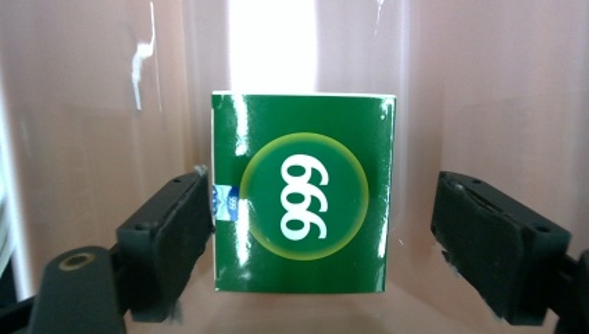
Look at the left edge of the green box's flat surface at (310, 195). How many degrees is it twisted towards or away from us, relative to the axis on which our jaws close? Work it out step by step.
Normal (right, down, forward): [0.01, 0.13, -0.99]
Line between the fingertips: [1.00, 0.01, 0.01]
Result: 0°

